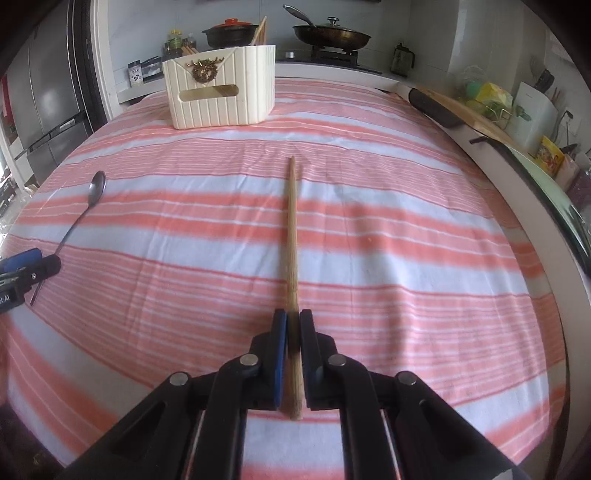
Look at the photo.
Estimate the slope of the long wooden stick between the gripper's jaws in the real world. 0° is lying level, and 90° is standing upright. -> 1°.
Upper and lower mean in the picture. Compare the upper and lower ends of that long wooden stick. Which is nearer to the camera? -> Lower.
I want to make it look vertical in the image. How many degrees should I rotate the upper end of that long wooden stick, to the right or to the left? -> Turn it 1° right.
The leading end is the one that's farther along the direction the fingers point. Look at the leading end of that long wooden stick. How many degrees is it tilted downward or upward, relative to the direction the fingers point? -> 38° up.
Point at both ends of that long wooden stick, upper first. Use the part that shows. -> (291, 156) and (295, 419)
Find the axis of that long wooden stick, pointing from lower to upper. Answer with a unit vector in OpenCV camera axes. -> (-0.02, -0.76, 0.65)
